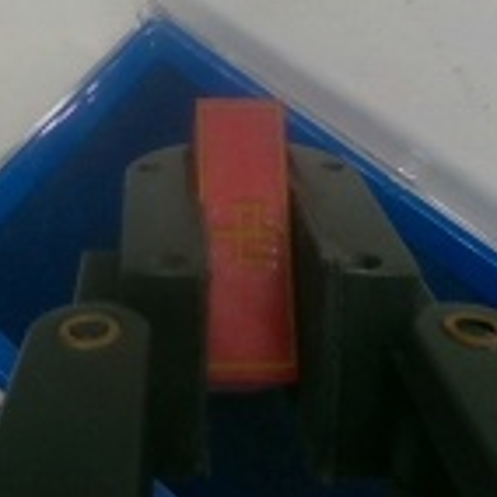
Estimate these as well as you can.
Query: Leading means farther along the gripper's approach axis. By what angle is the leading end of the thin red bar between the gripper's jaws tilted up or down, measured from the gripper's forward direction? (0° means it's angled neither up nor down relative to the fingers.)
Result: Up by 50 deg
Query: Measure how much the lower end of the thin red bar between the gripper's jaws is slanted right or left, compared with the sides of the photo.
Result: Right by 1 deg
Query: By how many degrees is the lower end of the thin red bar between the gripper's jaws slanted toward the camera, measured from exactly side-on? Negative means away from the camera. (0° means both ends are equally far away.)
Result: 17
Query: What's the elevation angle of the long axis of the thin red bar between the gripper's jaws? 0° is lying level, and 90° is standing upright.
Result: 1 deg
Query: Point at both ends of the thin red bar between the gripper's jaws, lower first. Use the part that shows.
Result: (250, 386) and (244, 97)
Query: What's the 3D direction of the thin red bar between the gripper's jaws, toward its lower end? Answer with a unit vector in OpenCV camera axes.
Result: (0.01, 0.96, -0.28)
